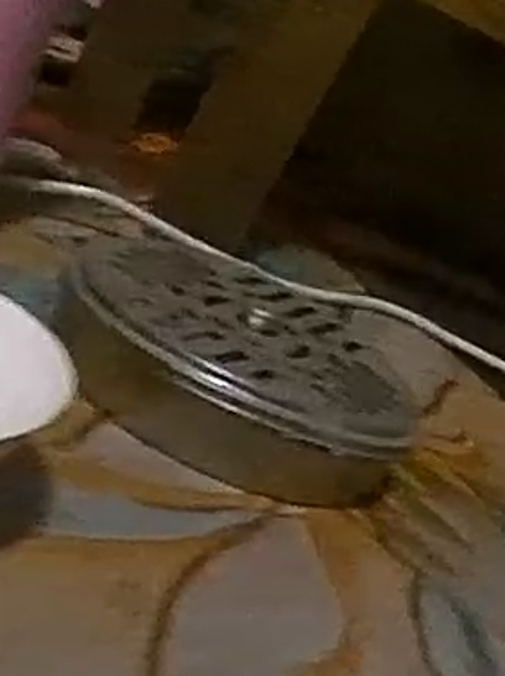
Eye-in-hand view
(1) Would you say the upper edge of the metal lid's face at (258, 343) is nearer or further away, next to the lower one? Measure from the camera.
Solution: further away
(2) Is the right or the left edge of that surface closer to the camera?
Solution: left
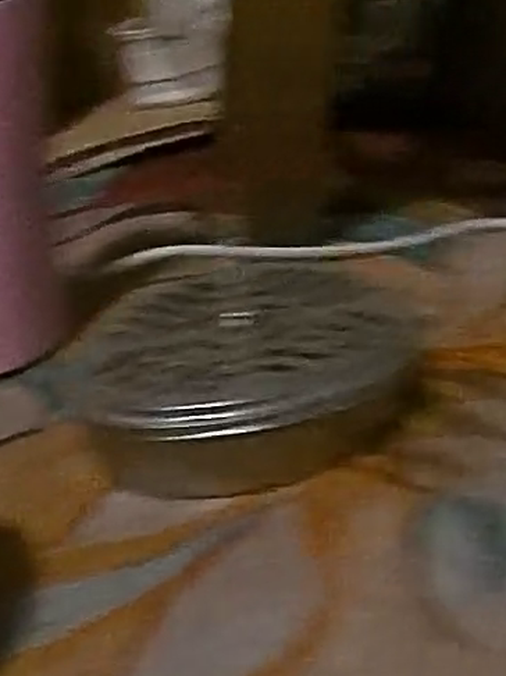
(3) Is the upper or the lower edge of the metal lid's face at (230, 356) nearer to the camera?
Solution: lower
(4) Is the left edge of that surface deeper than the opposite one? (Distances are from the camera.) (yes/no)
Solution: yes
